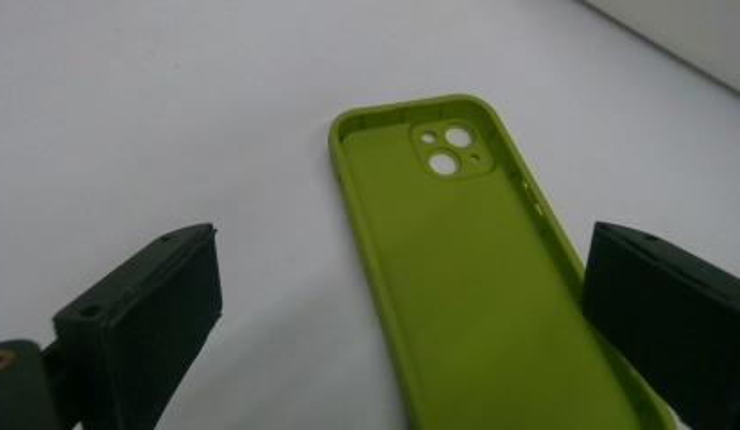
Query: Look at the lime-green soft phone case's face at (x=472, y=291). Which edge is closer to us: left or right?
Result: left
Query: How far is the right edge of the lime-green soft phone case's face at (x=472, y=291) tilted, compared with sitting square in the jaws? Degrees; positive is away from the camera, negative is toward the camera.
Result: 4
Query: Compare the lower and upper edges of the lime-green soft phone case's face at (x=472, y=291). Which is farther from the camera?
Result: upper
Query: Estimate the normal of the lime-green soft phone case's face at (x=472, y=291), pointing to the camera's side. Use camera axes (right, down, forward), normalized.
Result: (0.09, -0.48, -0.87)
